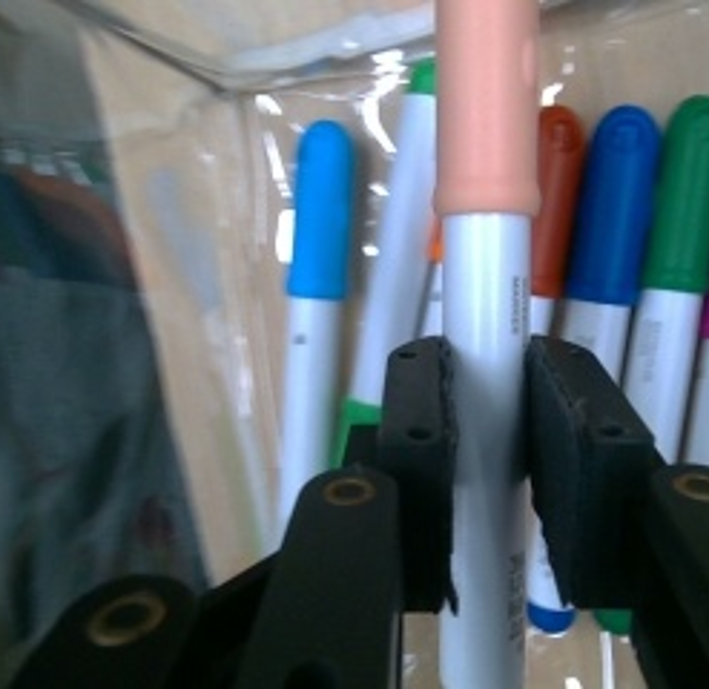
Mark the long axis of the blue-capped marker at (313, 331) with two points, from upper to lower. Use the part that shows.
(330, 121) and (296, 541)
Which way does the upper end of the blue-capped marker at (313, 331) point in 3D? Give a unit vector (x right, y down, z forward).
(0.09, -0.98, -0.15)
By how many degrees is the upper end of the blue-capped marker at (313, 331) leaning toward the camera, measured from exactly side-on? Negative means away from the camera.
9
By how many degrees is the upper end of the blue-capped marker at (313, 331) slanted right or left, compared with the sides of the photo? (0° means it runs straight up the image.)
5 deg right.
